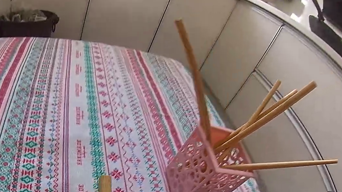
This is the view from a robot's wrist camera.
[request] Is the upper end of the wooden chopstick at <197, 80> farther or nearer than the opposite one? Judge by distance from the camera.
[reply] nearer
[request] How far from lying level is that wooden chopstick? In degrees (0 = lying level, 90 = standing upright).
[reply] 47 deg
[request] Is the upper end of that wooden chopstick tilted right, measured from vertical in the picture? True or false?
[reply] false
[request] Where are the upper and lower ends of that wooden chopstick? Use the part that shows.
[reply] <178, 19> and <208, 143>
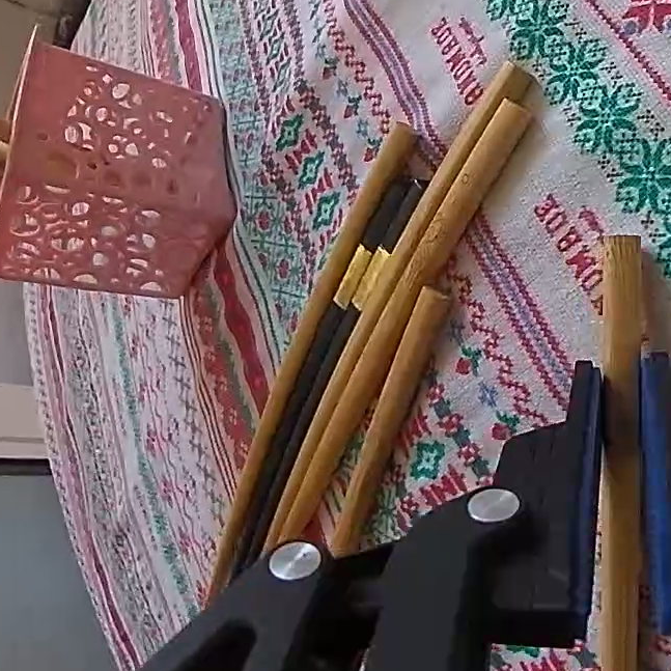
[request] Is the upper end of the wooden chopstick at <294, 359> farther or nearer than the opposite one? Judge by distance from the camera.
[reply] nearer
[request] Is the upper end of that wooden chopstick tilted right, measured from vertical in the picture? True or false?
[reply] true
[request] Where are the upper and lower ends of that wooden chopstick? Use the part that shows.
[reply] <406, 125> and <210, 600>
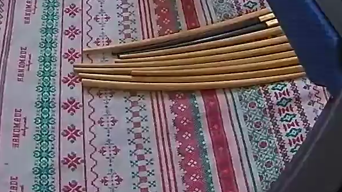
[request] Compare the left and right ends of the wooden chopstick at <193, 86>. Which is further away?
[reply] right
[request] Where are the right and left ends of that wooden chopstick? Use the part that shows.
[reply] <304, 75> and <82, 82>
